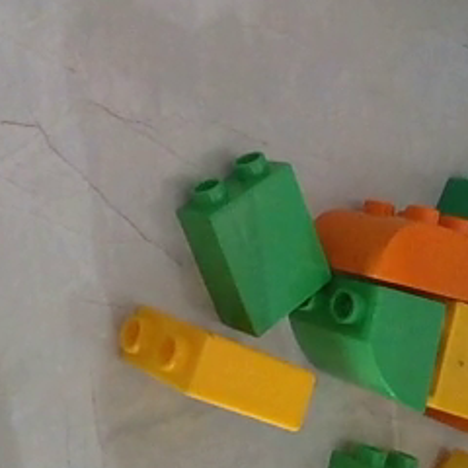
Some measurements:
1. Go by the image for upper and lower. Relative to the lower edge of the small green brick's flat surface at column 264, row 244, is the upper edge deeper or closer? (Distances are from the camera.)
Closer
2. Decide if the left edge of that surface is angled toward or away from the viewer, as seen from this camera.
Toward
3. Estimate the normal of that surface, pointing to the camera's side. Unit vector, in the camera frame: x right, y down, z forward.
(0.60, 0.13, -0.79)
